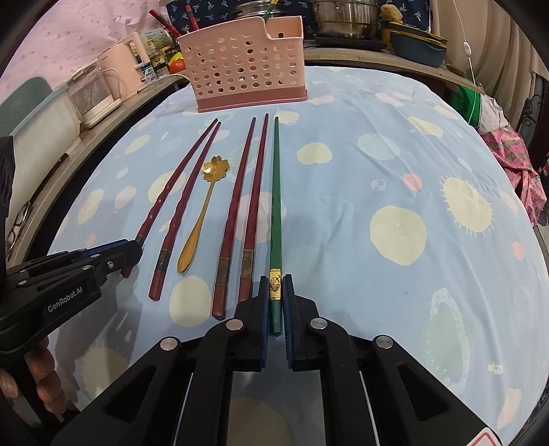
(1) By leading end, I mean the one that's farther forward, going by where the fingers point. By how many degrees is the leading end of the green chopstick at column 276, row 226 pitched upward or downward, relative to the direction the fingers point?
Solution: 40 degrees up
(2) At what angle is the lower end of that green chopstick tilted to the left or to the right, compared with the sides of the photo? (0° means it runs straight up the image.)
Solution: 0 degrees
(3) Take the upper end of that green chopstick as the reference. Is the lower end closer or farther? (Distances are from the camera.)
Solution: closer
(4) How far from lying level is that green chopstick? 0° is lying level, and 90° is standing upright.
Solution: 2 degrees
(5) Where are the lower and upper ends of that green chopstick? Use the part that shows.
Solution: column 275, row 336 and column 276, row 117
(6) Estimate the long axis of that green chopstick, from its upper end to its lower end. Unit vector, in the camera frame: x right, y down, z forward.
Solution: [-0.01, 0.79, -0.61]
